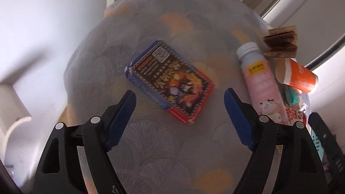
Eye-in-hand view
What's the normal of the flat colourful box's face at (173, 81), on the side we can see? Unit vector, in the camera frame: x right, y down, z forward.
(0.32, -0.23, -0.92)
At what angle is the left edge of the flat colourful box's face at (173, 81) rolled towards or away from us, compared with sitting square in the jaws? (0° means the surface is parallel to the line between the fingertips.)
21° towards
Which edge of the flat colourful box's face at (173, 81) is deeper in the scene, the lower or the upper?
upper
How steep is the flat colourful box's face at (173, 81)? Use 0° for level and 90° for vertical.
2°
